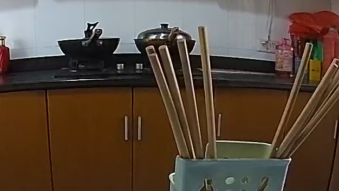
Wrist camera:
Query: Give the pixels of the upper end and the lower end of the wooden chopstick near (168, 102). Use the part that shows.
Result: (149, 46) and (185, 158)
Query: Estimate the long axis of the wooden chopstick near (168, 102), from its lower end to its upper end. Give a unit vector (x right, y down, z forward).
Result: x=-0.26, y=-0.85, z=-0.47
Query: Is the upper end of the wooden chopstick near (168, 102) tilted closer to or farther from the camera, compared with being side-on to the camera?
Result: closer to the camera
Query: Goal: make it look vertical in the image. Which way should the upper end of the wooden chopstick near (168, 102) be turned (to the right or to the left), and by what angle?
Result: turn it to the right by 18°
